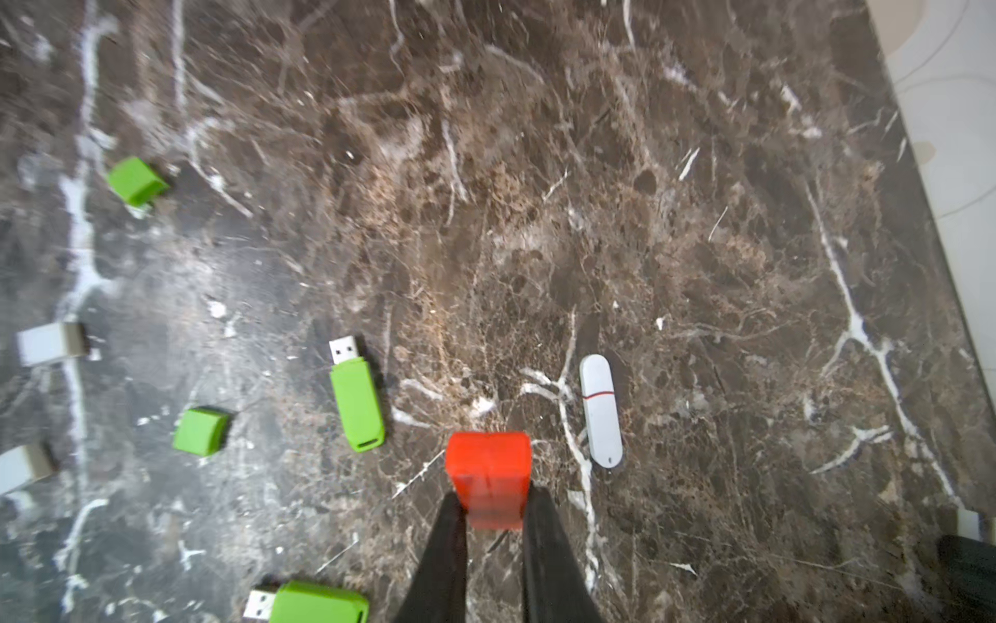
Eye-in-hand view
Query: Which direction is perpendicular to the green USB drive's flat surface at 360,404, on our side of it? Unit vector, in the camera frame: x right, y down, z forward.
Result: x=0.15, y=-0.11, z=-0.98
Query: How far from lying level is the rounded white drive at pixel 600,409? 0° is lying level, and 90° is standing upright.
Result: 1°.
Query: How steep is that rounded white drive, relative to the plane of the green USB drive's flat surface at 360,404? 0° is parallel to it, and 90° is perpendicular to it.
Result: 0°.
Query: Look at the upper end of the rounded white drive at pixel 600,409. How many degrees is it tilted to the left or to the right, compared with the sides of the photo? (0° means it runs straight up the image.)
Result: 7° left.
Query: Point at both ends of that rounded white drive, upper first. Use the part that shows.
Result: 594,354 and 608,468
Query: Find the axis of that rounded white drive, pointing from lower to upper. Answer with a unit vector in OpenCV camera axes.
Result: x=-0.10, y=-0.99, z=0.10
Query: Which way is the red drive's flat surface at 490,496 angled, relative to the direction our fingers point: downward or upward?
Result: Down.
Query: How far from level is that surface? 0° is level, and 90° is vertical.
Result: 52°.
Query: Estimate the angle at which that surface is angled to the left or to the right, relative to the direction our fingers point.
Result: 1° left.
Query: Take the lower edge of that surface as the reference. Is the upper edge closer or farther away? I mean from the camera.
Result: Closer.
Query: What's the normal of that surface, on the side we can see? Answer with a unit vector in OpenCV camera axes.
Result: x=-0.02, y=0.71, z=-0.70
